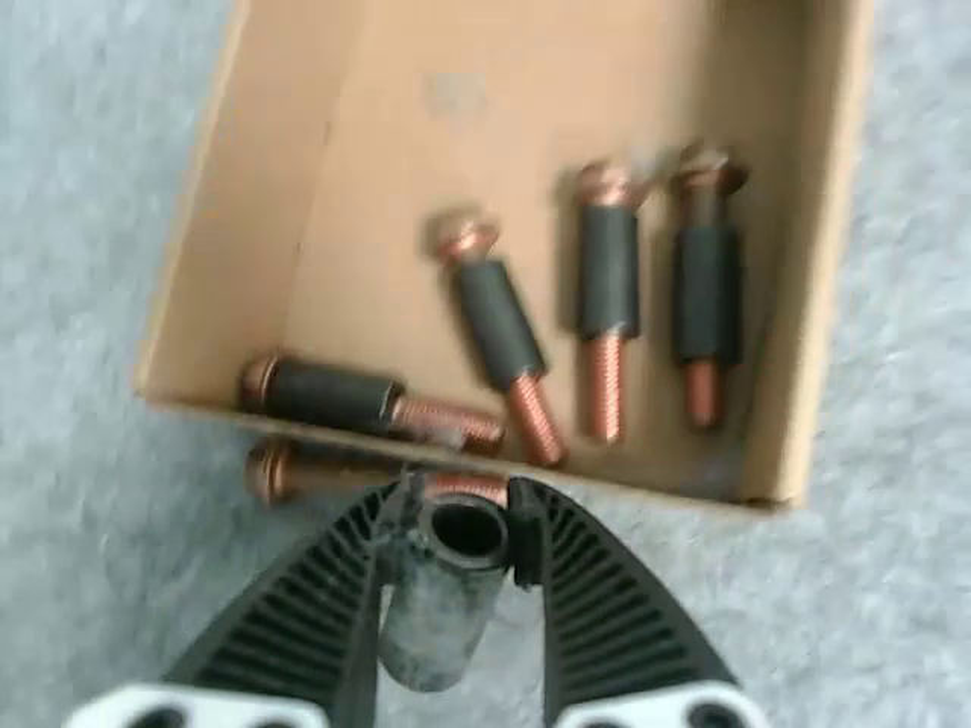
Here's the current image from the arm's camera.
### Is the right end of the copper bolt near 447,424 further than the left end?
Nope

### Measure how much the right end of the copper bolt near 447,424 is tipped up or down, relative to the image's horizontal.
13 deg down

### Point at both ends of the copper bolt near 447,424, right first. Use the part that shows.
502,437 and 391,411

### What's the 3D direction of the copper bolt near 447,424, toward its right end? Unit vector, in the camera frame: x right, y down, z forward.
(0.96, 0.21, -0.19)

